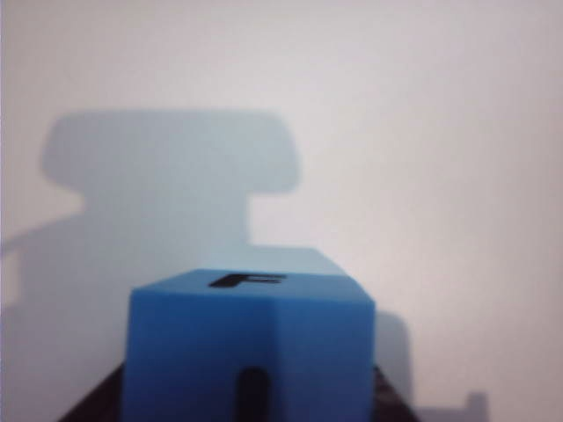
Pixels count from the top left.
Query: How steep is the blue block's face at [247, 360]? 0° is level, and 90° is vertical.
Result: 2°
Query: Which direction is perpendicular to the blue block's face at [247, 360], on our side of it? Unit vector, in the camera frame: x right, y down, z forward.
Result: [-0.04, -0.06, -1.00]
